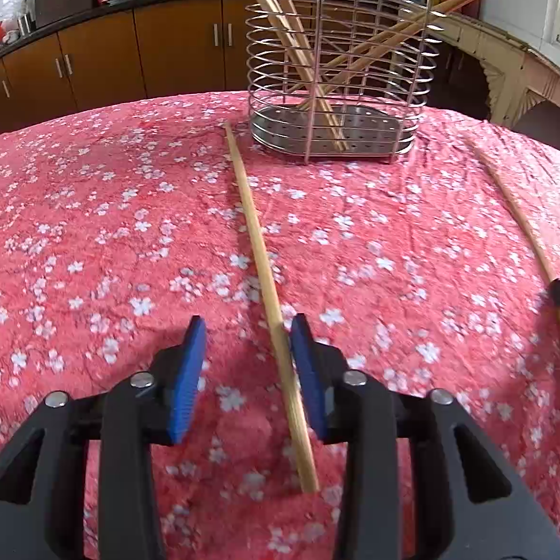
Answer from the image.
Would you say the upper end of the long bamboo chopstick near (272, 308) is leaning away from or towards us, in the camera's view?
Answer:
away
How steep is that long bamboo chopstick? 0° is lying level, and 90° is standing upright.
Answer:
1 degree
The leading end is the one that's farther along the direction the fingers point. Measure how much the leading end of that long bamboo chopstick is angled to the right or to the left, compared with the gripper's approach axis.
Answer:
left by 11 degrees
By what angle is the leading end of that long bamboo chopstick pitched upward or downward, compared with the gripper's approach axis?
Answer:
up by 36 degrees
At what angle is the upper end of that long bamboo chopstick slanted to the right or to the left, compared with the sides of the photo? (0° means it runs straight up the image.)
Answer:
left by 13 degrees
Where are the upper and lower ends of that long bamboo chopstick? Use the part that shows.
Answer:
(228, 121) and (312, 492)
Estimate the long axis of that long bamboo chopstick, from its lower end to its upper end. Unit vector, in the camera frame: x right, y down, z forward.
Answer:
x=-0.22, y=-0.83, z=0.51
